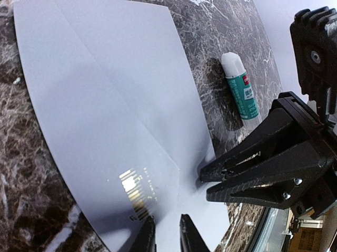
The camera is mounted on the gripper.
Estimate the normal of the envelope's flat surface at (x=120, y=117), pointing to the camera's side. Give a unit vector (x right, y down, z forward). [0.70, -0.09, -0.71]
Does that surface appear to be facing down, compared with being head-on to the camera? No
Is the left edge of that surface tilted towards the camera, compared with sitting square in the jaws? Yes
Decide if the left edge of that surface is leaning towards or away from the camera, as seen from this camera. Towards the camera
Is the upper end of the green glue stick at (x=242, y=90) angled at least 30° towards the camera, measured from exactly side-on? No
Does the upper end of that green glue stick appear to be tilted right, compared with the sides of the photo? No
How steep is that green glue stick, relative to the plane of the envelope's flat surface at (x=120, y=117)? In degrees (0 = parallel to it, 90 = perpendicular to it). 1°
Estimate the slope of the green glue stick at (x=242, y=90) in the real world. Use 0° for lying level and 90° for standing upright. 1°
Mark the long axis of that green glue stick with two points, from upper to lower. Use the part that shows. (x=227, y=52) and (x=253, y=129)
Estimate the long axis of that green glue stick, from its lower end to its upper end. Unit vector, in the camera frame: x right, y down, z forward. [-0.43, -0.83, -0.35]
